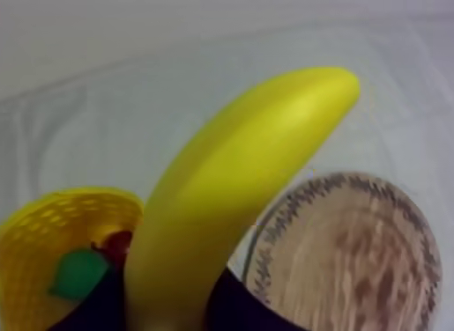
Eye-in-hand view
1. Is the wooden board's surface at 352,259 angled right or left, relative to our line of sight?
right
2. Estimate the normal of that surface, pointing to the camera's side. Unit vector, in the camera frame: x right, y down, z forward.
(0.11, -0.30, -0.95)
